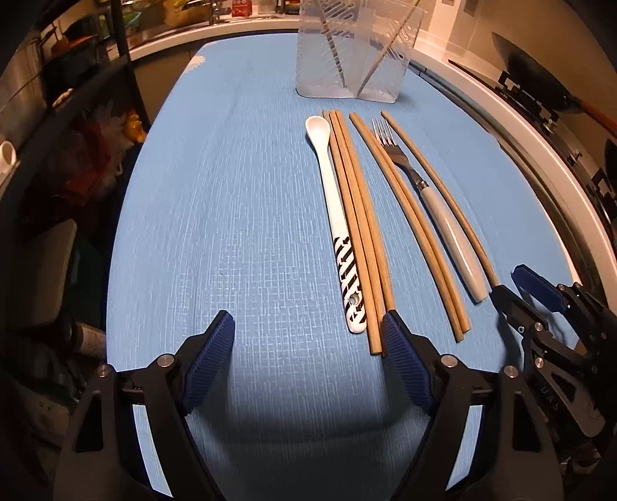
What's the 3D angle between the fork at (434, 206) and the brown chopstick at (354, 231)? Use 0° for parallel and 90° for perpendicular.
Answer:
9 deg.
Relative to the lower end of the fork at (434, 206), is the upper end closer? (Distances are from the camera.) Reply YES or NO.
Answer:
NO
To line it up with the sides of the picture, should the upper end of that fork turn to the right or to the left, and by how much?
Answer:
Turn it 33 deg to the right.
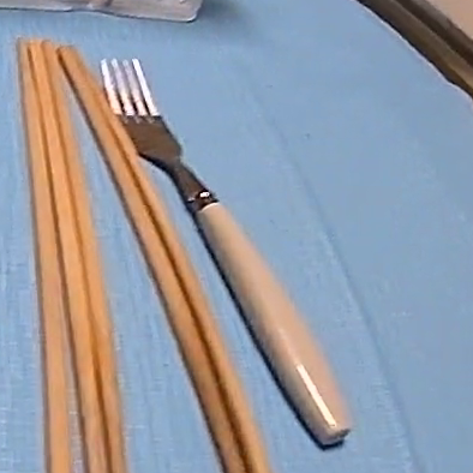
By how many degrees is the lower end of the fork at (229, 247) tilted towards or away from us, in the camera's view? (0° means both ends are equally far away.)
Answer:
43 deg towards us.
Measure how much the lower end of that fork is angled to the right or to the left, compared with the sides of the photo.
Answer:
32 deg to the right.
